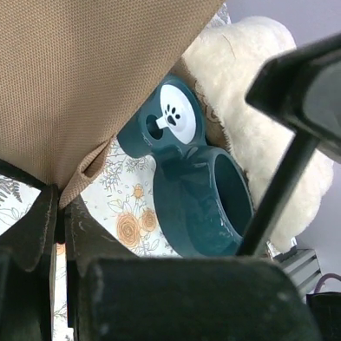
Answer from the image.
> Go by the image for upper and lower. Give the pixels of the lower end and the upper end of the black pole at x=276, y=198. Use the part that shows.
x=244, y=259 and x=309, y=133
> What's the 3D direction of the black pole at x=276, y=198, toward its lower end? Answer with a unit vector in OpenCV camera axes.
x=-0.39, y=0.91, z=0.12
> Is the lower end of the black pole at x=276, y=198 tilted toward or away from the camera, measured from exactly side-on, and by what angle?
Away by 5°.
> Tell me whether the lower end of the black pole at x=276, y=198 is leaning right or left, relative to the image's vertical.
Left.
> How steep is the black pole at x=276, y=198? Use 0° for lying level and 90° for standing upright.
34°.
